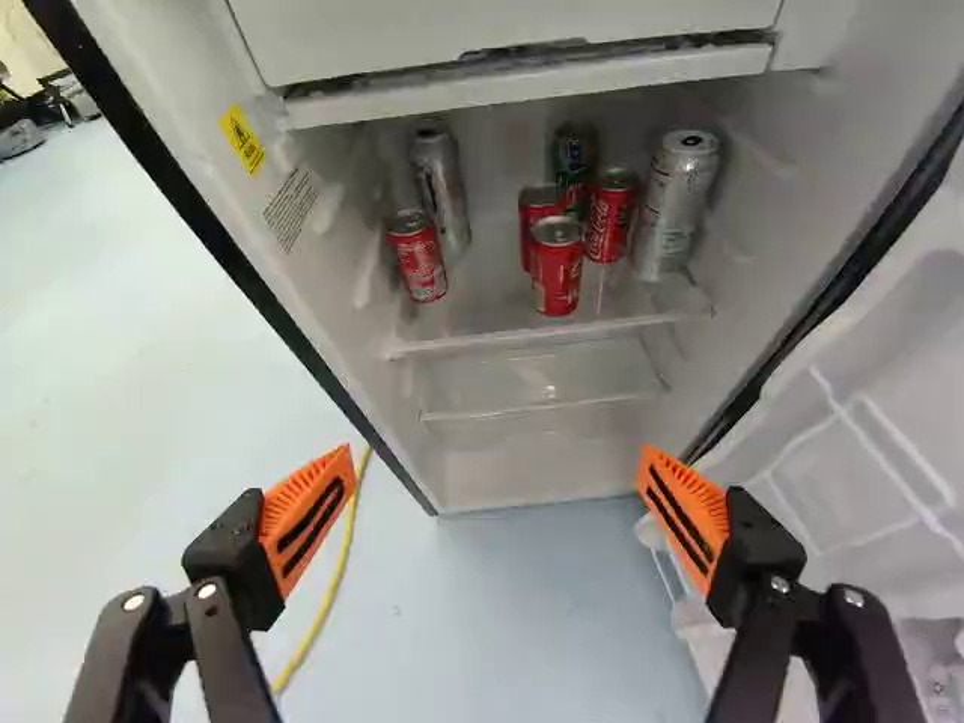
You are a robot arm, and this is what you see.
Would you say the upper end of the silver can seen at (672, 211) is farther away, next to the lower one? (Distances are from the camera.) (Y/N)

N

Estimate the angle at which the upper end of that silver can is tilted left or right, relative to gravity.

1° right

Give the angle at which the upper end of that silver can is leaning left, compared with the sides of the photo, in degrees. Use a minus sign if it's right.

-18

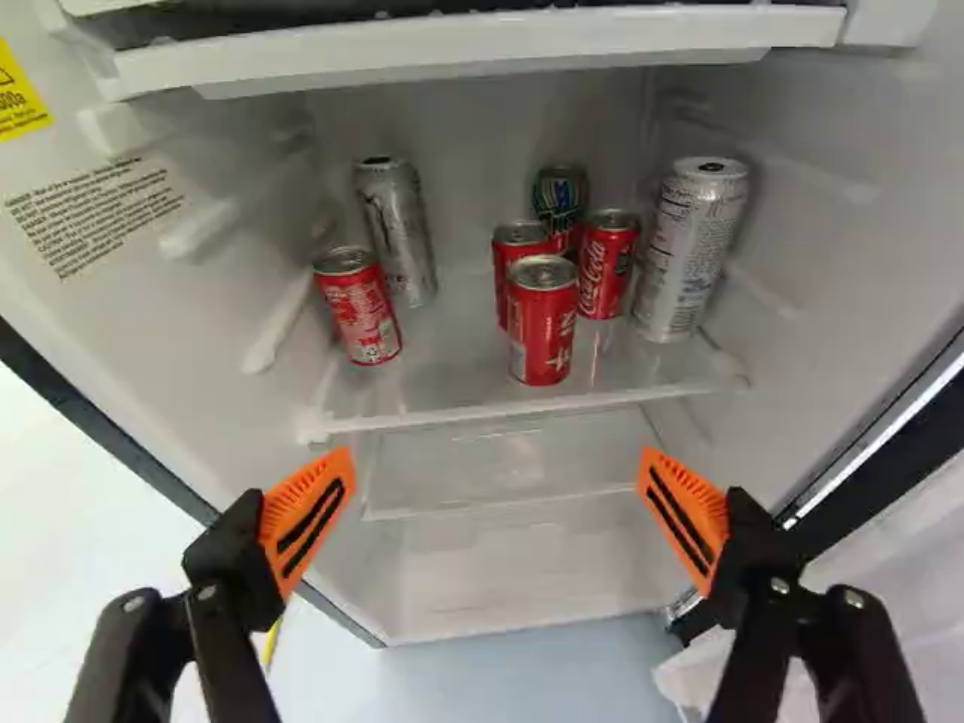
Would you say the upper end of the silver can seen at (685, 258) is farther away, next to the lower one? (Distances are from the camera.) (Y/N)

N

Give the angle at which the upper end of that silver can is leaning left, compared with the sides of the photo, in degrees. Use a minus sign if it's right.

-20

